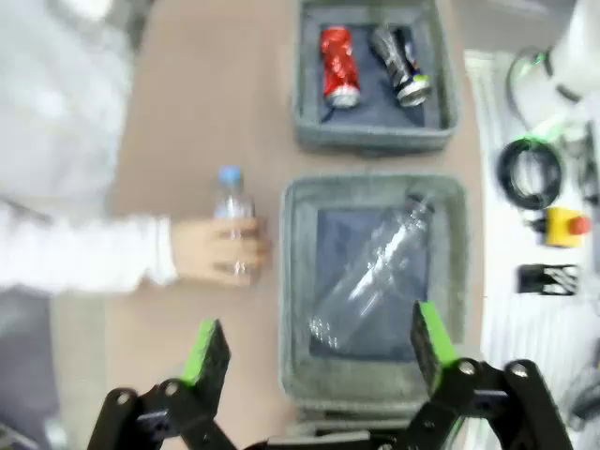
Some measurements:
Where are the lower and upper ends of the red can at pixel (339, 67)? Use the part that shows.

(343, 108) and (334, 26)

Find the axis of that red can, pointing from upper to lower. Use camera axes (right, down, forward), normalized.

x=0.05, y=1.00, z=-0.09

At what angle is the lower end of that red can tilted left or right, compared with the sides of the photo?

Right by 6 deg

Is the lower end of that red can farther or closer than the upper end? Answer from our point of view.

Closer

